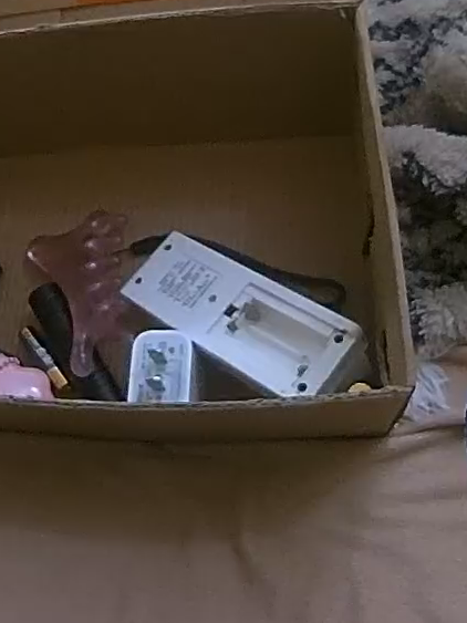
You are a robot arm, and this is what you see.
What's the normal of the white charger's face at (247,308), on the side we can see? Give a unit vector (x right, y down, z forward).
(-0.32, -0.49, -0.81)
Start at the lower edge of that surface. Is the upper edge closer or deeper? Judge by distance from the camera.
deeper
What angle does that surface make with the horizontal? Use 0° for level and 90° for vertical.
15 degrees
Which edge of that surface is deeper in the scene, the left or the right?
left
